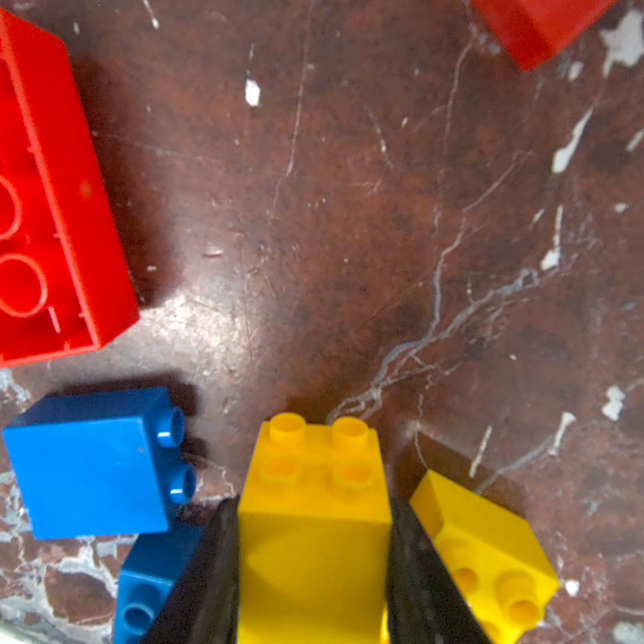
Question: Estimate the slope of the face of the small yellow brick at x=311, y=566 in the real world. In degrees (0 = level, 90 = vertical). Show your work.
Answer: Normal (right, down, forward): (-0.01, 0.24, -0.97)
Up: (-0.04, 0.32, -0.95)
Result: 5°.

